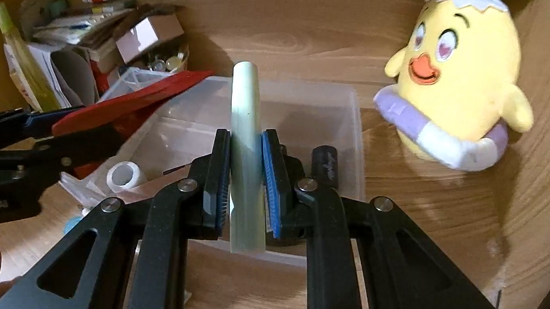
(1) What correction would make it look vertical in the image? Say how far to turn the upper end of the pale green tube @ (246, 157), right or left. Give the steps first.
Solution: Ends: upper (244, 61); lower (248, 251)
Result: turn it right by 1 degree
